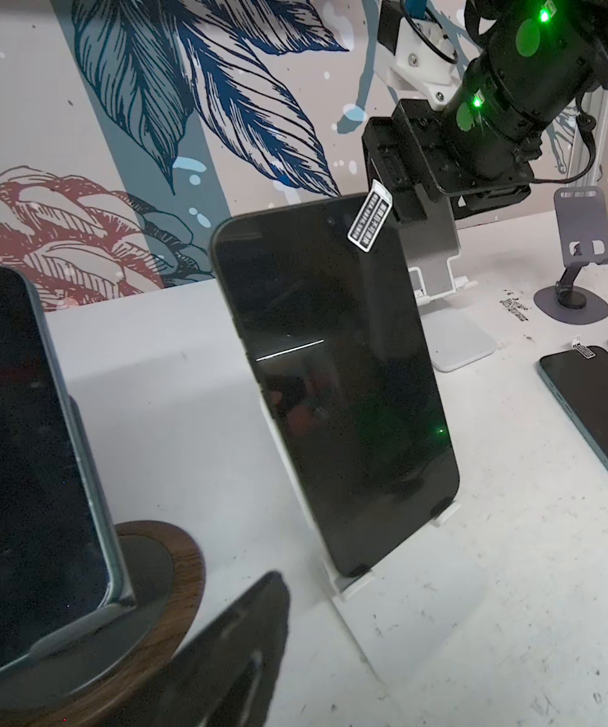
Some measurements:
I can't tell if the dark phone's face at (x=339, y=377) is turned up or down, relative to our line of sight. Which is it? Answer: Down
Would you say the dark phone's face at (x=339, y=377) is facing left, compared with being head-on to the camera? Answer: Nope
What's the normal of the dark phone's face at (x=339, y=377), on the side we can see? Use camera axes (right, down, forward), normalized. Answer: (0.30, 0.14, -0.94)
